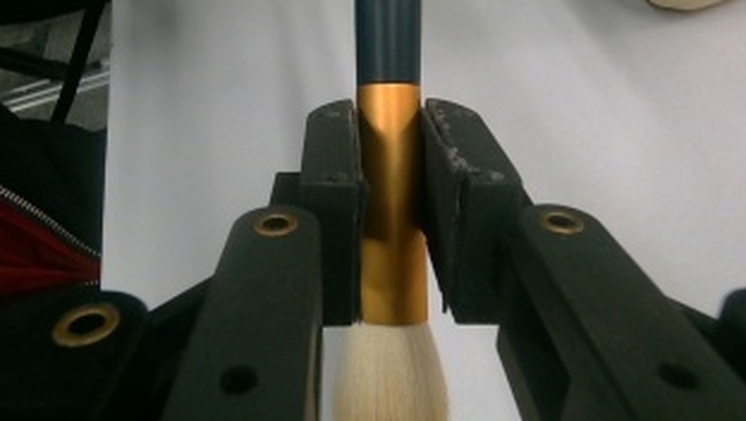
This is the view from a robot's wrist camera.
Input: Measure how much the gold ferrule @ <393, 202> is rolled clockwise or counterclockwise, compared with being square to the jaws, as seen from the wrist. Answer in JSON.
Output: {"direction": "CCW", "degrees": 4}
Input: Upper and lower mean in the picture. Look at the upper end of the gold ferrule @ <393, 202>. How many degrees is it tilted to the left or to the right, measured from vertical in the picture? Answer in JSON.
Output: {"direction": "left", "degrees": 4}
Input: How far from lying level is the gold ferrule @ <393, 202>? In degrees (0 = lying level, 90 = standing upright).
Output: 39°.
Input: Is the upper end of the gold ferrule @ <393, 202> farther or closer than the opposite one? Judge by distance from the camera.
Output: Closer.
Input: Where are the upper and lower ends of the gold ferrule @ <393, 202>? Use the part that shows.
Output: <386, 83> and <401, 324>
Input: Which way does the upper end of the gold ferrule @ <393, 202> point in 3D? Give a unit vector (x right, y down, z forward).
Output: [-0.07, -0.98, -0.18]
